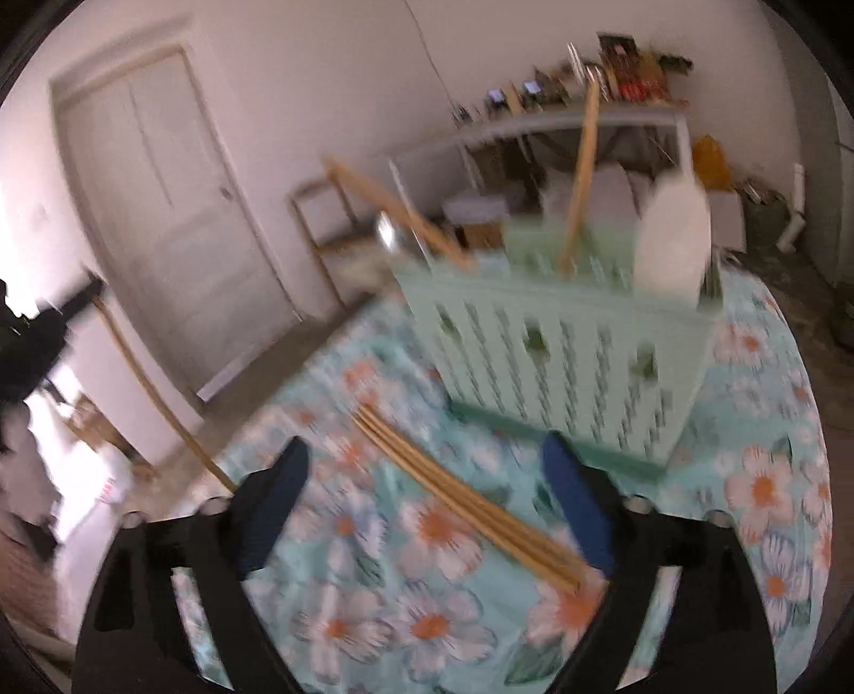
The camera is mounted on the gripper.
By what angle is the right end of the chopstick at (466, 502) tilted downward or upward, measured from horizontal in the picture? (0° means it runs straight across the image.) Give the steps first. Ends: right (581, 582); left (356, 411)
Result: 37 deg down
